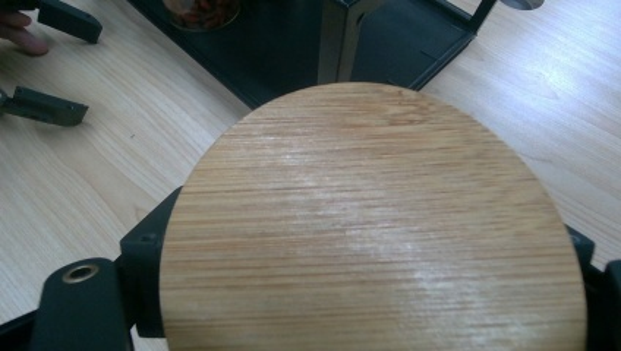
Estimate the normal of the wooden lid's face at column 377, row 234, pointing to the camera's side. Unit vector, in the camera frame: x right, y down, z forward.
[0.00, -0.32, -0.95]

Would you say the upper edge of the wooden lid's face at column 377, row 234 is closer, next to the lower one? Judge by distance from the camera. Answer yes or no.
No

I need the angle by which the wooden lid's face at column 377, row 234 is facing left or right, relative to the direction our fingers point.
Left by 1 deg

